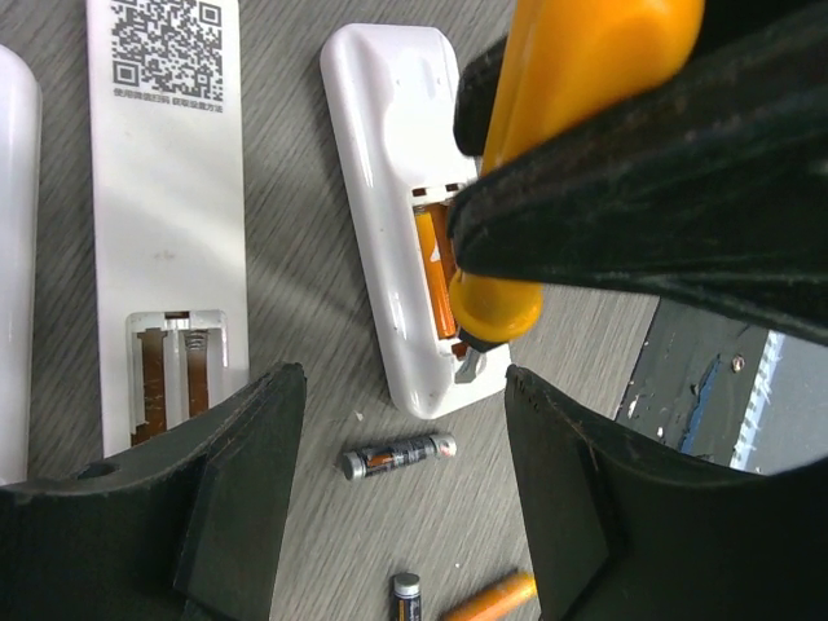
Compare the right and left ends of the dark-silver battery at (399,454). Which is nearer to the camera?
left

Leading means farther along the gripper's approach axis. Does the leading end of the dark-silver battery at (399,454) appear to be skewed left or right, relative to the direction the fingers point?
right

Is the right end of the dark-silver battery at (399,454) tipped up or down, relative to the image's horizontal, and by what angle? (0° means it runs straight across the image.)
up by 15 degrees

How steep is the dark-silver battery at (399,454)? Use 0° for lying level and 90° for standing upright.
5 degrees

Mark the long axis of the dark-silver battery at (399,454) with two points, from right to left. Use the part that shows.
(455,439) and (342,469)

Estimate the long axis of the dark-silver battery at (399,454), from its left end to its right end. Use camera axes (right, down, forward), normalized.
(0.81, -0.05, 0.58)

